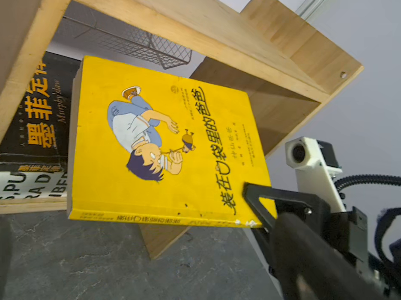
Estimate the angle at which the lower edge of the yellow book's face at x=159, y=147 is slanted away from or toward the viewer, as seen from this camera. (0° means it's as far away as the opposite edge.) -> 23 degrees toward
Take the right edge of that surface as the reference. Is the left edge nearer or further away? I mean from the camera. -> Nearer
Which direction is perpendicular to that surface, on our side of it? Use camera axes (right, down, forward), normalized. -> x=0.57, y=-0.35, z=-0.74
